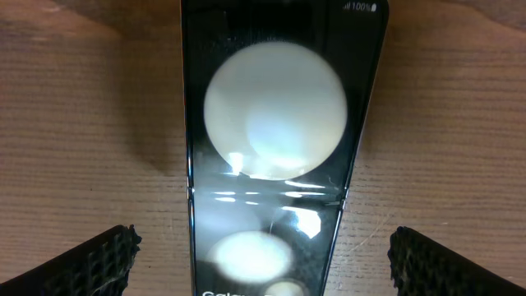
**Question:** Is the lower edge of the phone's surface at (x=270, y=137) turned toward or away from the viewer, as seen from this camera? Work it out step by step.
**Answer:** Normal (right, down, forward): (0.00, 0.38, -0.92)
Result: away

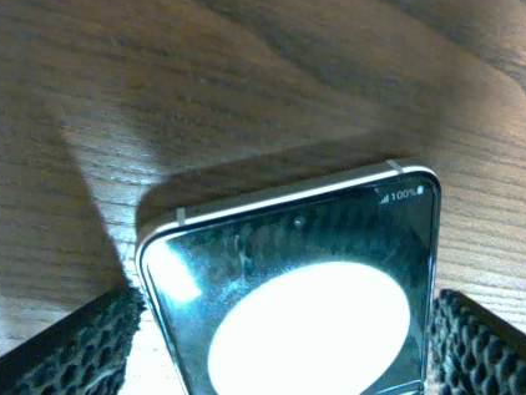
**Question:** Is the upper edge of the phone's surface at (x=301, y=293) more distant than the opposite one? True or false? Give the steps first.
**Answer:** Normal (right, down, forward): (0.21, 0.45, -0.87)
Result: false

